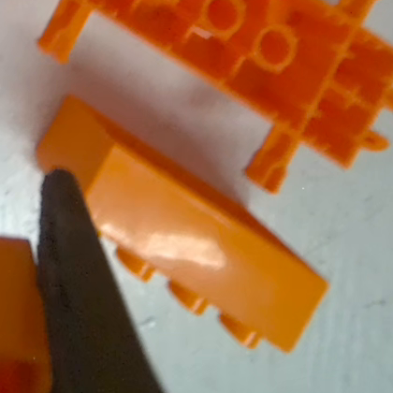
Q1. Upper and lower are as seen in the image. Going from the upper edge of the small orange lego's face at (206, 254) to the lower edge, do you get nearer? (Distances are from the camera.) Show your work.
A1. Normal (right, down, forward): (0.43, 0.44, -0.79)
Result: no

